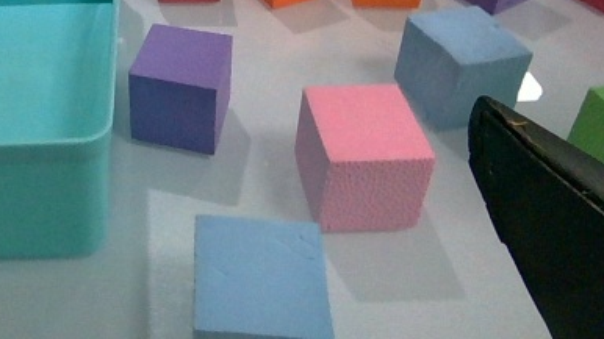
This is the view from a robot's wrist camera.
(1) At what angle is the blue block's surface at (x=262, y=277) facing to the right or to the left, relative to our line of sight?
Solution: To the right by 7 deg
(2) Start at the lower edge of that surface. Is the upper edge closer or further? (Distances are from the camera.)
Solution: Further
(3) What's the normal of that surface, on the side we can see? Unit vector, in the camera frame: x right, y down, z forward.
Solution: (0.13, -0.65, -0.75)
